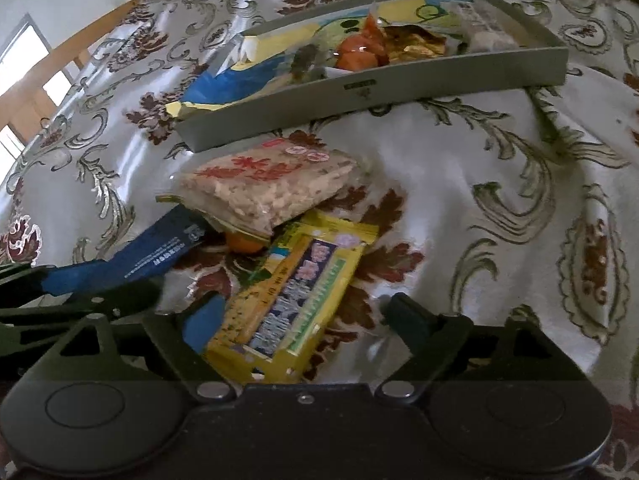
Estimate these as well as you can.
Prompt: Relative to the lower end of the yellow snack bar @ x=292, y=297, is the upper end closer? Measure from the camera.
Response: no

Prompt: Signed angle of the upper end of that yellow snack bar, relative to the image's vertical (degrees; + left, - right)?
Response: -31

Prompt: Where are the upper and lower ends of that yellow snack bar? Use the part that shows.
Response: x=346, y=207 and x=237, y=386

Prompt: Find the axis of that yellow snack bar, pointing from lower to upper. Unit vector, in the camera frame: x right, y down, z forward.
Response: (0.45, -0.75, 0.49)

